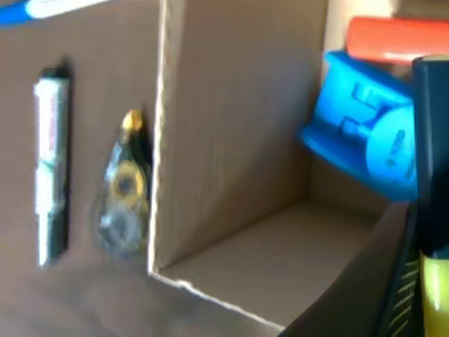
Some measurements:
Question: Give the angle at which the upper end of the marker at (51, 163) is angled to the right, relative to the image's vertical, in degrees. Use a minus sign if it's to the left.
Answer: 0

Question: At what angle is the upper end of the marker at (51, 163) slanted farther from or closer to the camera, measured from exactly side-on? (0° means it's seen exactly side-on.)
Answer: 19° closer

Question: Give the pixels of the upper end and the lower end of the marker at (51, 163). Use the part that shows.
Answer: (52, 67) and (51, 265)

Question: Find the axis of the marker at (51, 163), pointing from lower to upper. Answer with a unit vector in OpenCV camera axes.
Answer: [-0.01, -0.94, -0.35]

